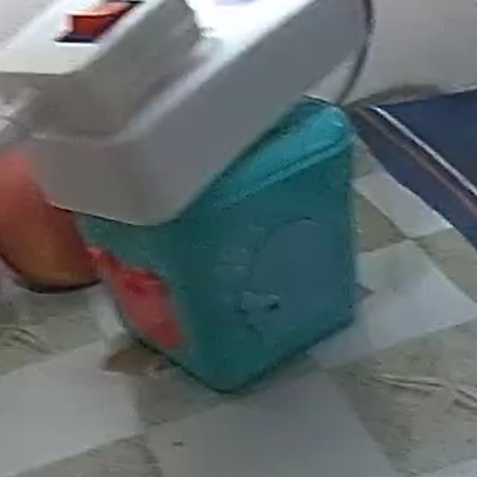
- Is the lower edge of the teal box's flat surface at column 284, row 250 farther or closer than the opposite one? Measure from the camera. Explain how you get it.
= Normal (right, down, forward): (0.64, 0.37, -0.67)
Result: farther
